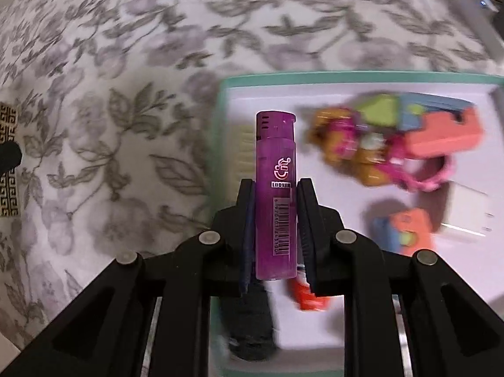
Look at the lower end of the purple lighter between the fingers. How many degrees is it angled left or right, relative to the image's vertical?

1° right

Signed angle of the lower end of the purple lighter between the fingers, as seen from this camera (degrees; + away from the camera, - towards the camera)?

-7

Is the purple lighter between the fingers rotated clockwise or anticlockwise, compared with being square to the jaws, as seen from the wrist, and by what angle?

2° anticlockwise

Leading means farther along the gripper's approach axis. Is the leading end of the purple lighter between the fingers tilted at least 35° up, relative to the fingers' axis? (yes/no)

yes

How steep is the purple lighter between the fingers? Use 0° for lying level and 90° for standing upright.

3°

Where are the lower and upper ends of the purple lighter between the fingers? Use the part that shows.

(277, 280) and (273, 110)

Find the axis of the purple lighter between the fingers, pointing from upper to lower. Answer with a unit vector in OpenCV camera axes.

[0.00, 0.99, -0.14]

